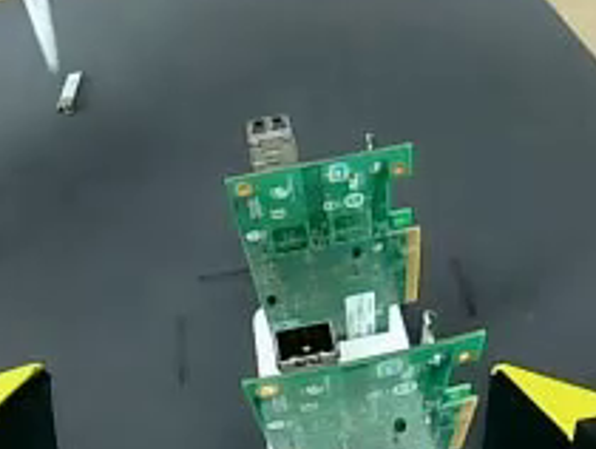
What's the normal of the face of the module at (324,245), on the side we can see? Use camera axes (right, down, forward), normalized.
x=0.16, y=0.72, z=-0.68
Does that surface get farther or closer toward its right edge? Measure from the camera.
farther
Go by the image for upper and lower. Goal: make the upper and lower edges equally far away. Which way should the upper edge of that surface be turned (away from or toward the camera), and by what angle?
turn it away from the camera by 49 degrees
